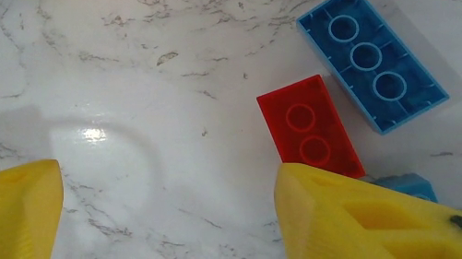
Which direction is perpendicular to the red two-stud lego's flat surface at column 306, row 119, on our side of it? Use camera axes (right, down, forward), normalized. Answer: [-0.17, 0.10, -0.98]
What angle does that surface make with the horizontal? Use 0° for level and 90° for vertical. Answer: 2°.
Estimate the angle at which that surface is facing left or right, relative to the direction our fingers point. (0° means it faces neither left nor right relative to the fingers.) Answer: 22° left.
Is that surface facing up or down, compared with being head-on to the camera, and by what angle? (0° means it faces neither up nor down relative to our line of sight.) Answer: 4° down.
